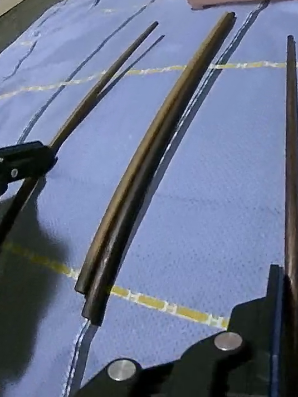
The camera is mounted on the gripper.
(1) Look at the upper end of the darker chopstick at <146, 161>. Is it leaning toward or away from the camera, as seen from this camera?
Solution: away from the camera
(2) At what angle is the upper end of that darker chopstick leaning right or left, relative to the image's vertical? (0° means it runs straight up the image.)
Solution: 26 degrees right
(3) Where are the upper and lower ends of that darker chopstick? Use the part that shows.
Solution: <231, 12> and <83, 320>
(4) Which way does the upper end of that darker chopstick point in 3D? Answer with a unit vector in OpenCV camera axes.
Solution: x=0.36, y=-0.84, z=0.41
